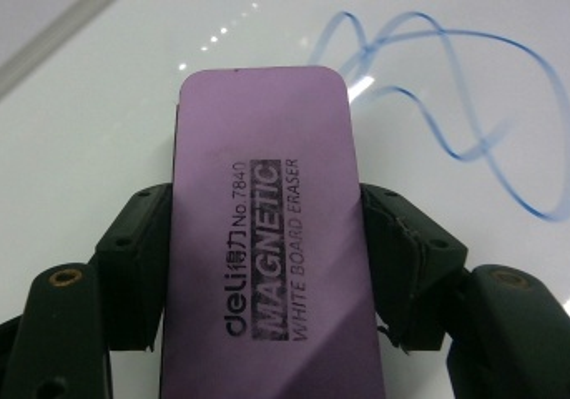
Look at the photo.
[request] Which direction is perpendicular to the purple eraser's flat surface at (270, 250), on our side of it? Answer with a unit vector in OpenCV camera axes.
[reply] (0.10, -0.32, -0.94)
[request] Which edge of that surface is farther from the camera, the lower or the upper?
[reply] upper
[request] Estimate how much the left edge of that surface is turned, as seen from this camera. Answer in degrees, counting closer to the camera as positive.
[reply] 4
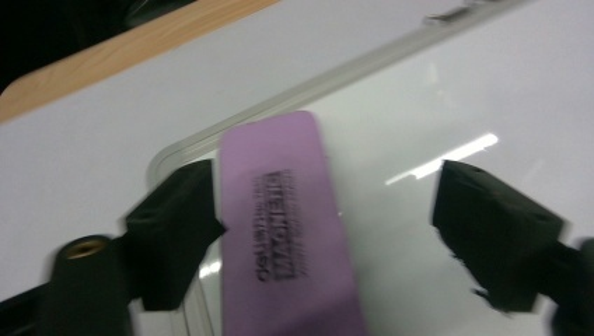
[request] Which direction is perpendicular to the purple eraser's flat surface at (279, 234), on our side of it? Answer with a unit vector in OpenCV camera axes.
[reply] (-0.16, -0.50, -0.85)
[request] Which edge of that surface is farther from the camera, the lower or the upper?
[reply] upper
